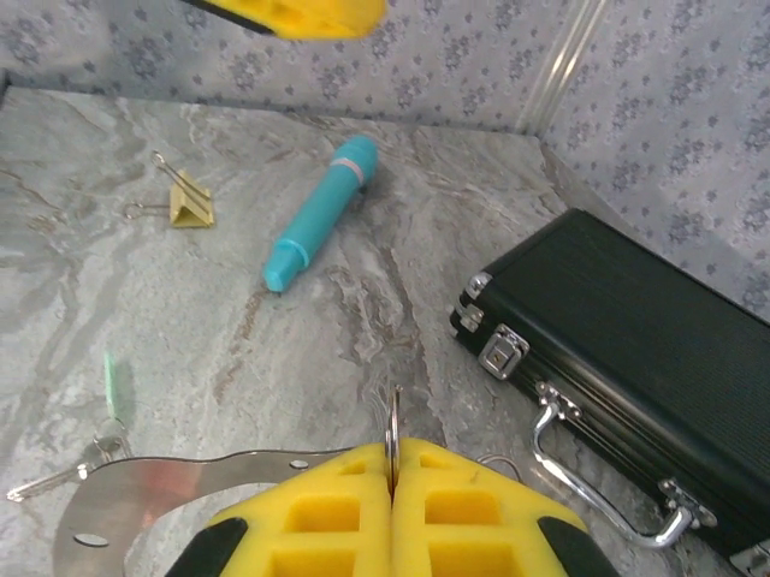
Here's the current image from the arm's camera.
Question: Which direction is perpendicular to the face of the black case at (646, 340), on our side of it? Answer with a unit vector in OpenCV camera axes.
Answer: [0.24, -0.71, -0.67]

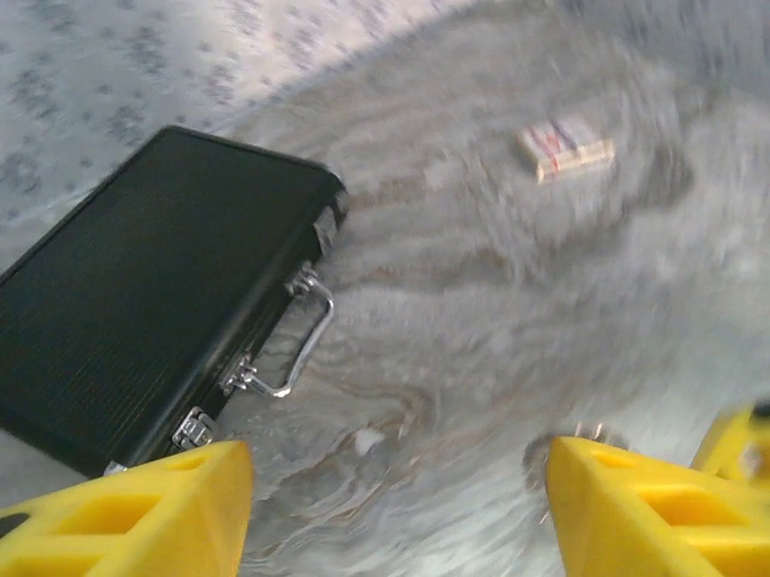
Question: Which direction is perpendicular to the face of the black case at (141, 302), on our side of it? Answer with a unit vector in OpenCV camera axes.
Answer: [-0.05, -0.56, -0.83]

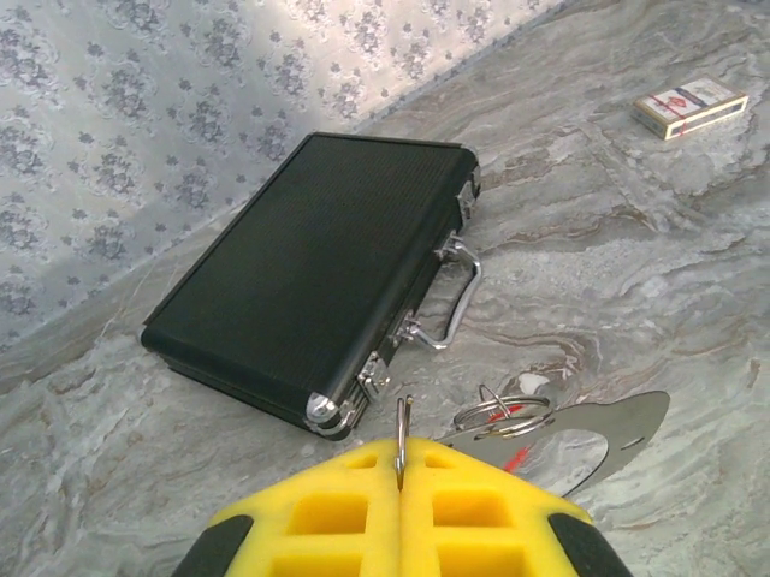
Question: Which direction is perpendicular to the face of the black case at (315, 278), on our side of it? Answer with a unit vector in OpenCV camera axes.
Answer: [-0.23, -0.61, -0.76]

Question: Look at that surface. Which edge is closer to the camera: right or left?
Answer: Right.

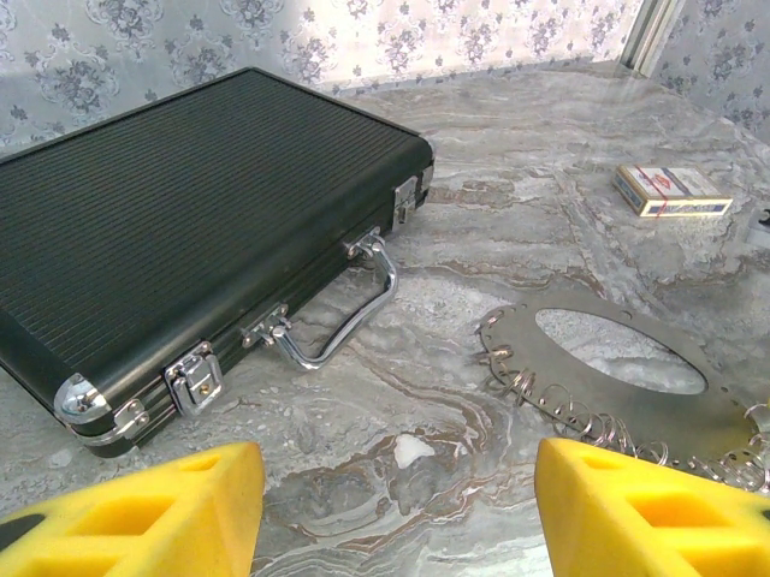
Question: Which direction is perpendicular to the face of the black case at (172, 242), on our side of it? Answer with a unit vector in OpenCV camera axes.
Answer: [0.08, -0.68, -0.73]

